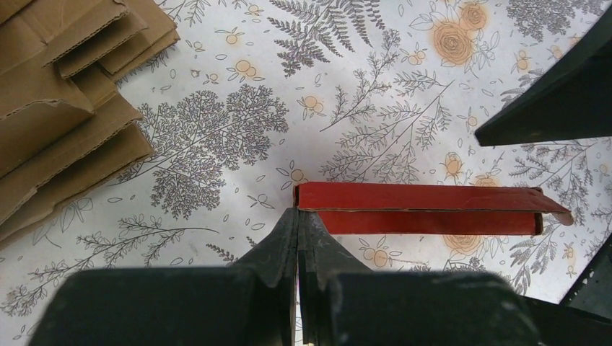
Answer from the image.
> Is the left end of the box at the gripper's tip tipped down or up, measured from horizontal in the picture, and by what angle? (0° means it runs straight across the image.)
up by 1 deg
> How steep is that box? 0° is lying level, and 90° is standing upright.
8 deg
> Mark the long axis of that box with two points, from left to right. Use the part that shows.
(293,208) and (572,213)
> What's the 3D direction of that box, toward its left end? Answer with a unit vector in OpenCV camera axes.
[-1.00, -0.02, -0.05]
